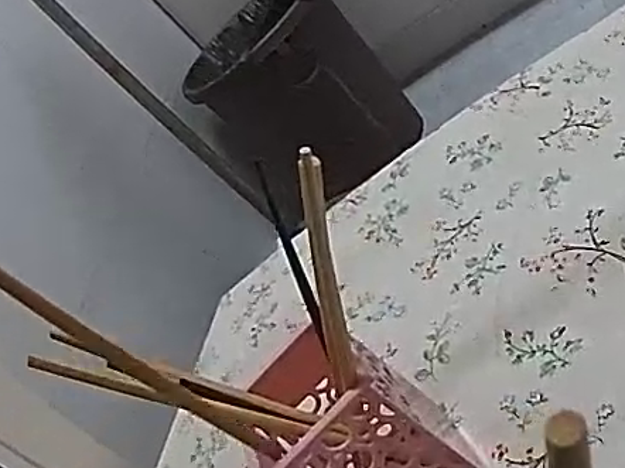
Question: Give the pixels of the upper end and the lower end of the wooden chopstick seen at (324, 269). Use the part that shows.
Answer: (306, 147) and (345, 391)

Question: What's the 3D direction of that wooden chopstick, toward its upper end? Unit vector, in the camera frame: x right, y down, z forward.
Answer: [-0.13, -0.77, -0.62]

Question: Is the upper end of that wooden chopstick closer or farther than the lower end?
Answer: closer

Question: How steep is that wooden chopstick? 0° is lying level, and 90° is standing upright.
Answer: 55 degrees

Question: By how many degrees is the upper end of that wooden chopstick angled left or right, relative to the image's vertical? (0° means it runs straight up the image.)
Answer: 9 degrees left

